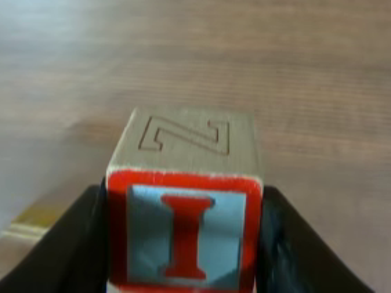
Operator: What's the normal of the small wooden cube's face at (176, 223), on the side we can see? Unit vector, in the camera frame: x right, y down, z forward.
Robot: x=-0.06, y=0.40, z=-0.91
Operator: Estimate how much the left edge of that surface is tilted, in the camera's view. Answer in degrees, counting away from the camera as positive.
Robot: 7
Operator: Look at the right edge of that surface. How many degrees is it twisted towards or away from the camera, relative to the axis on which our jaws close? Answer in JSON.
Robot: {"direction": "towards", "degrees": 5}
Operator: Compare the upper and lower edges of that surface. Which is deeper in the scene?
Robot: the lower edge
